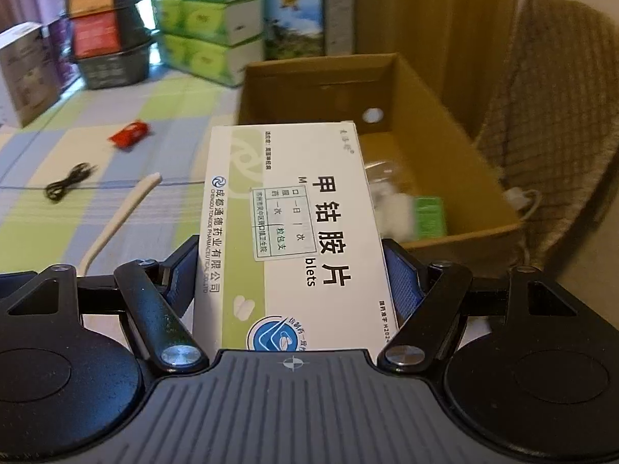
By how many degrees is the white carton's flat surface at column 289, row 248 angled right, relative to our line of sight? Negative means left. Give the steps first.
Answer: Normal (right, down, forward): (0.04, -0.51, -0.86)
Result: 0
